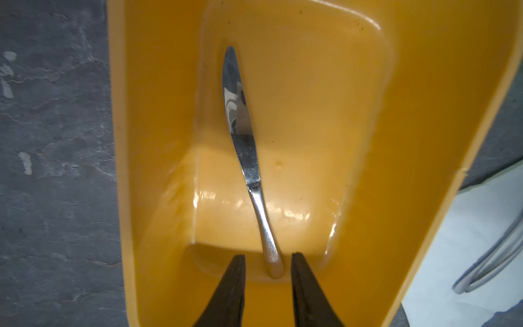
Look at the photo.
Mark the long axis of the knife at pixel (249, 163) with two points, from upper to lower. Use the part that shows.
(221, 48) and (277, 278)
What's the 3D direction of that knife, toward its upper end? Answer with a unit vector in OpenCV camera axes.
(-0.22, -0.92, -0.33)
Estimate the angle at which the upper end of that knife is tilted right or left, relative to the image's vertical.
14° left
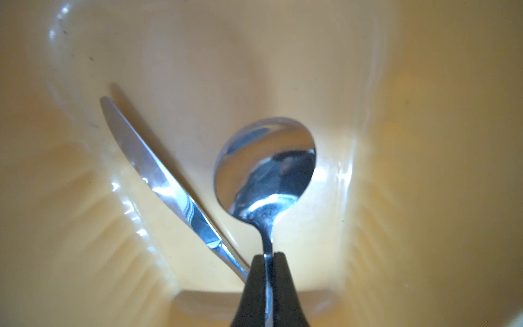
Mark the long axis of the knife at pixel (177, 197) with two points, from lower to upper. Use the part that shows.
(247, 277) and (94, 101)
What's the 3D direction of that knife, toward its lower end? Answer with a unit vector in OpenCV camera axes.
(0.48, 0.78, 0.40)
